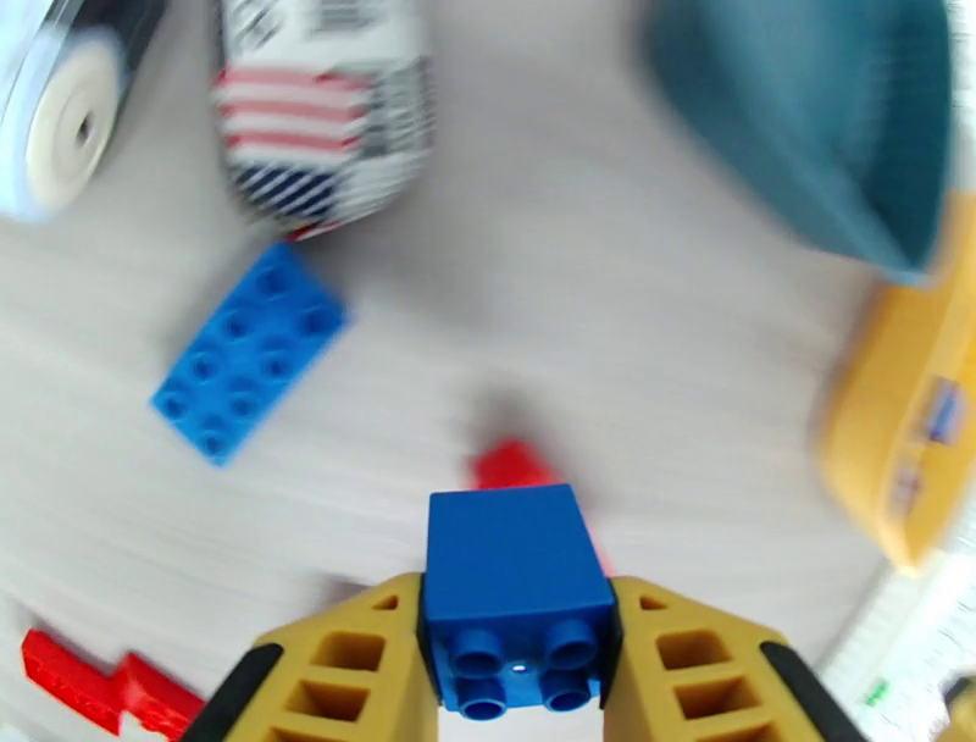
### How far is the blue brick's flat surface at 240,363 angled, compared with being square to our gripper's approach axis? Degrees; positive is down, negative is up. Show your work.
Normal (right, down, forward): [0.31, 0.22, -0.92]
Fingers: [0.02, -0.47, 0.88]
Result: -14

